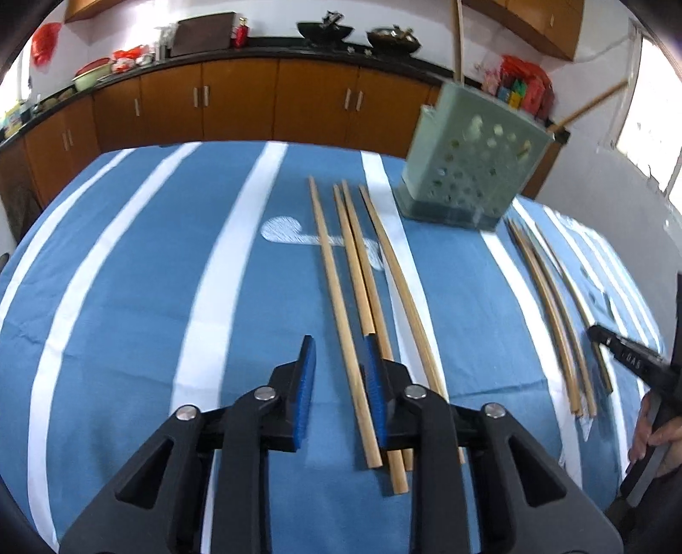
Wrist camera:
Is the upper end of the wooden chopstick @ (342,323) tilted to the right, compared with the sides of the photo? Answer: no
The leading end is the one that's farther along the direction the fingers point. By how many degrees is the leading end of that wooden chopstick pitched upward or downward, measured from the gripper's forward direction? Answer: up by 35 deg
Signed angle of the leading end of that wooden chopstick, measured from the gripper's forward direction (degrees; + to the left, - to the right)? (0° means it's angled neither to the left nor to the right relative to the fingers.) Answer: 13
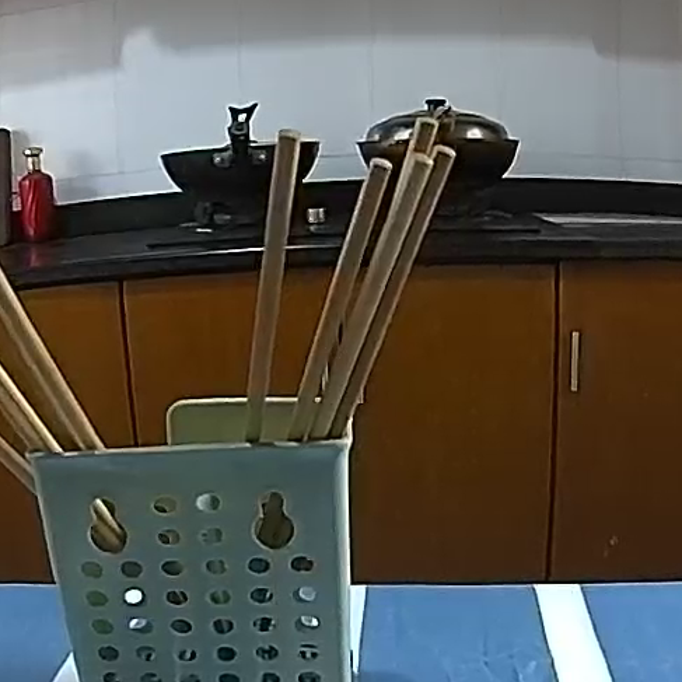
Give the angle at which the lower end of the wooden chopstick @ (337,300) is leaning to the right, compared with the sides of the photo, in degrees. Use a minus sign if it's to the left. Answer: -18
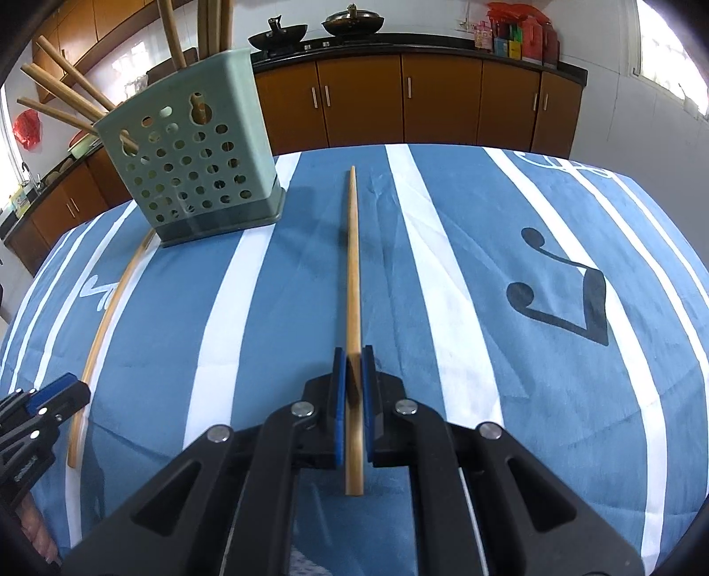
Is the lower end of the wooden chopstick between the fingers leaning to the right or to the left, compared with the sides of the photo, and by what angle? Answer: right by 1 deg
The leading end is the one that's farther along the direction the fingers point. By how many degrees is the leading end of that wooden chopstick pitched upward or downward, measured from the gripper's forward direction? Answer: up by 35 deg
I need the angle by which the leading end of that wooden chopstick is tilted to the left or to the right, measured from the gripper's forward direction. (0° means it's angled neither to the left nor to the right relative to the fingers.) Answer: left by 1 deg
